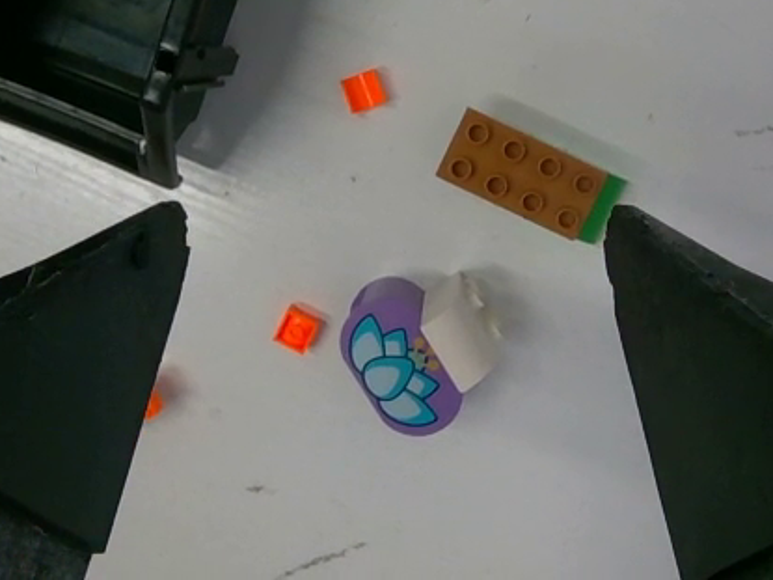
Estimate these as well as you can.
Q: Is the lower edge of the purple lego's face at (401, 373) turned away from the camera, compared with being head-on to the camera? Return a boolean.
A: True
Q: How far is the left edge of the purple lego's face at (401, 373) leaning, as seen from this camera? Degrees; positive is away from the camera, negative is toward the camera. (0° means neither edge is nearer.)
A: 5
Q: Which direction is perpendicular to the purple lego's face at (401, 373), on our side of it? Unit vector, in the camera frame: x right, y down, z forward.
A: (-0.09, 0.30, -0.95)
